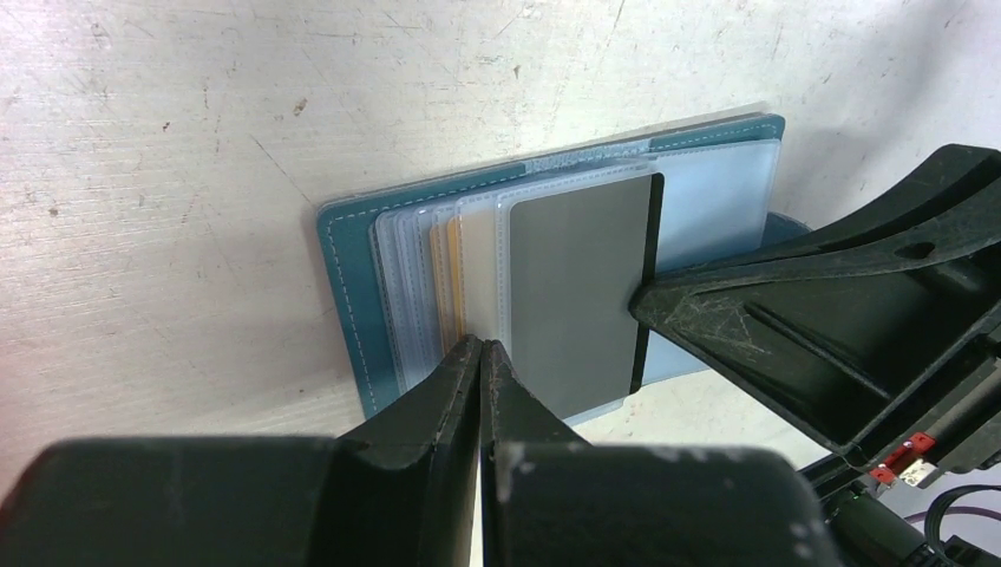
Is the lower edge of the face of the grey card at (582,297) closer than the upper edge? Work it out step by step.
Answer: Normal (right, down, forward): [0.38, 0.40, -0.83]
Result: no
